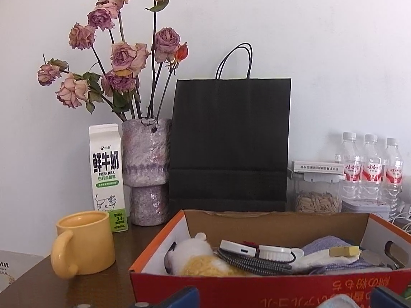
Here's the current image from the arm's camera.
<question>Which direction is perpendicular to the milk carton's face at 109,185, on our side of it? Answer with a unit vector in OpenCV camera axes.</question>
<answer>x=0.46, y=0.01, z=-0.89</answer>
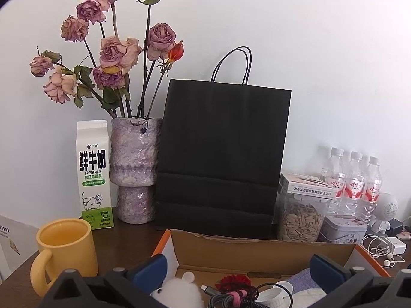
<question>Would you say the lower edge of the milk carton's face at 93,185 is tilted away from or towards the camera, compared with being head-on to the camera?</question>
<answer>Away.</answer>
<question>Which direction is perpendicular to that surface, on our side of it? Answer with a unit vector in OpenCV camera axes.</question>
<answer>x=0.51, y=0.14, z=-0.85</answer>
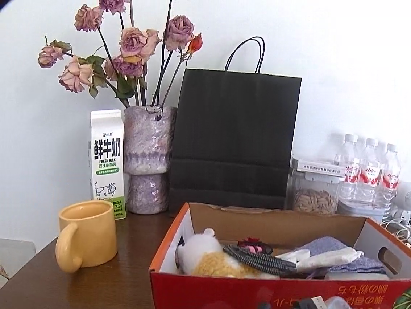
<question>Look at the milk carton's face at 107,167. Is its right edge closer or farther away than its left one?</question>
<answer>Farther away.</answer>
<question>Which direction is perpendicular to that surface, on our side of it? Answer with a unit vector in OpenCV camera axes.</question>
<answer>x=0.50, y=0.10, z=-0.86</answer>
